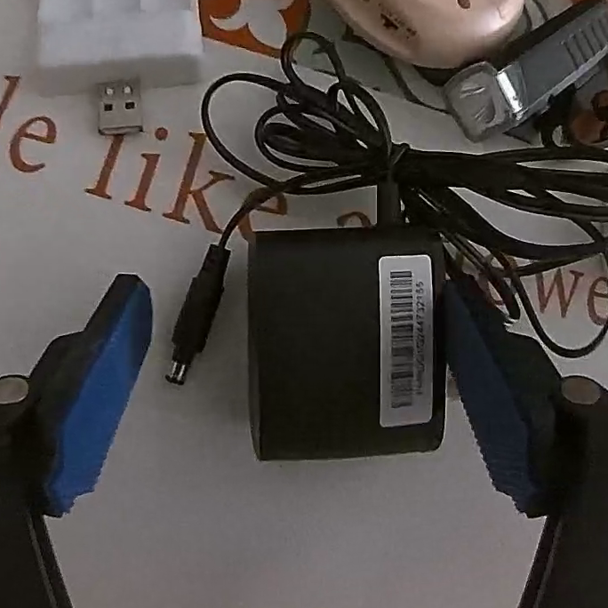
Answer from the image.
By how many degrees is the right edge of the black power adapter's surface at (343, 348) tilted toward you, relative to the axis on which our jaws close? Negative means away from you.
-1

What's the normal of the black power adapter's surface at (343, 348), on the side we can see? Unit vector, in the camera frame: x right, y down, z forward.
(0.05, 0.05, -1.00)

